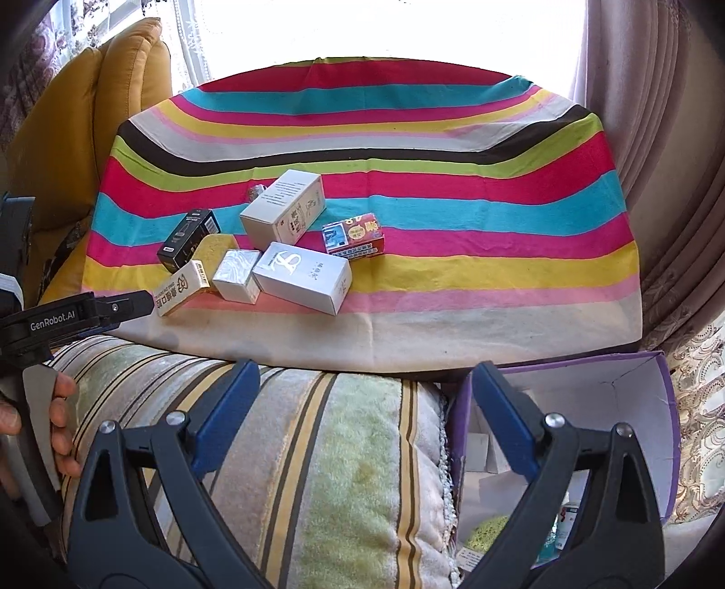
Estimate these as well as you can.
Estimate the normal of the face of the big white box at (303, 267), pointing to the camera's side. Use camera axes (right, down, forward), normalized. [-0.04, -0.53, -0.85]
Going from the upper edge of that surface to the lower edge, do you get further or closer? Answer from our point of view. closer
